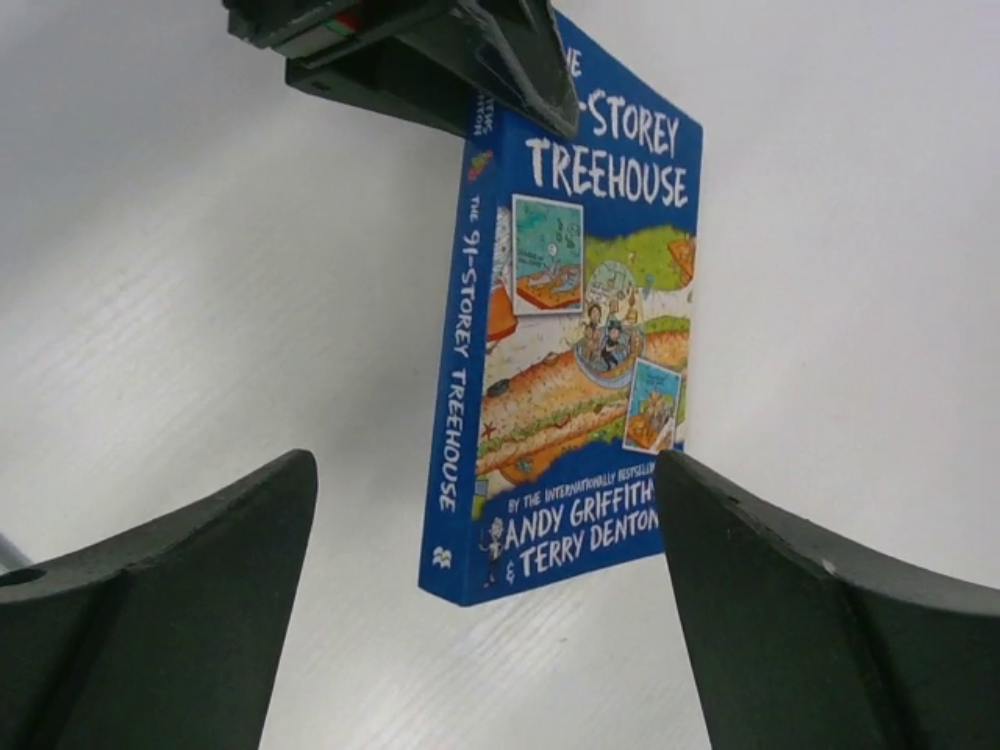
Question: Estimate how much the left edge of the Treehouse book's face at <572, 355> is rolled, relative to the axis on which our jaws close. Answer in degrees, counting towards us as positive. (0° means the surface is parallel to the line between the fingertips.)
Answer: 45

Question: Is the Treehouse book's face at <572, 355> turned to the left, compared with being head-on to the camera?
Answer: No.

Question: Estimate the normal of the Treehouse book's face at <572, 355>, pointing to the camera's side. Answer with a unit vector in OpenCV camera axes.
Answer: x=0.72, y=0.01, z=-0.69

